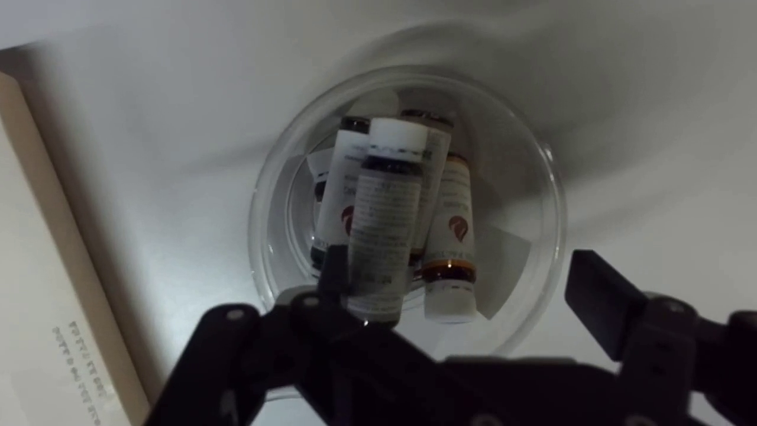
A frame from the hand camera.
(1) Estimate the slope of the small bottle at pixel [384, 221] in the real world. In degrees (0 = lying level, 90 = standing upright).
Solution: 2°
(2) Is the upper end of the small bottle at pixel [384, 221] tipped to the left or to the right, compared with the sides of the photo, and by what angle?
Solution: right by 9°
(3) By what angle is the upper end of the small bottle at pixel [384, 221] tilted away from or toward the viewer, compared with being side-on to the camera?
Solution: toward by 4°
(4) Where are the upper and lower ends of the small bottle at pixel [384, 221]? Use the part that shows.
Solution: [399, 119] and [368, 323]
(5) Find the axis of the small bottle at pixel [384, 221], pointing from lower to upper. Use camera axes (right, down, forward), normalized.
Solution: x=0.15, y=-0.99, z=-0.04
